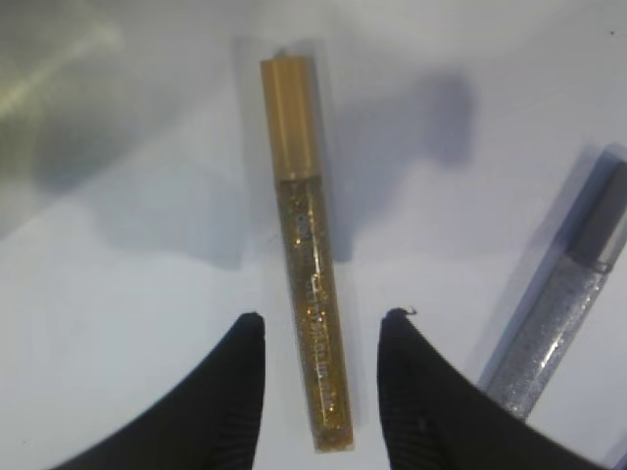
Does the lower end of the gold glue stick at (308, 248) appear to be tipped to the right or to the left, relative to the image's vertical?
Right
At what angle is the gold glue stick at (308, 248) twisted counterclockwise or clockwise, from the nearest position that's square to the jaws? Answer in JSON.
{"direction": "CCW", "degrees": 8}
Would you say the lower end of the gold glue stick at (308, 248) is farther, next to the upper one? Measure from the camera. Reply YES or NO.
YES
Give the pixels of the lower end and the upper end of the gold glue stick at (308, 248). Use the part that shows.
(336, 451) and (281, 57)
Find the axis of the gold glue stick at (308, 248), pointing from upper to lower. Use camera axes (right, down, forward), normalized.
(0.13, 0.94, 0.30)
